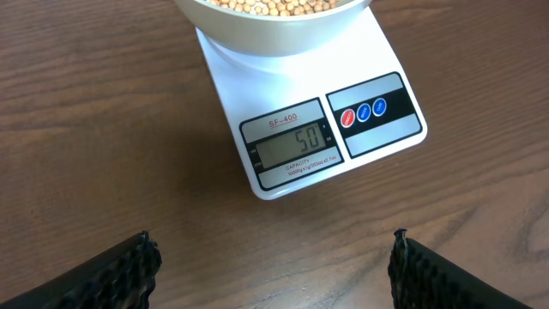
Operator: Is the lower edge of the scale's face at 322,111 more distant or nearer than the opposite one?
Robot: nearer
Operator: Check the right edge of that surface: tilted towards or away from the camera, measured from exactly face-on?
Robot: away from the camera
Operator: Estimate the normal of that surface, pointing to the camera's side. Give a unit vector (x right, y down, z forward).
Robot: [0.08, -0.15, -0.99]
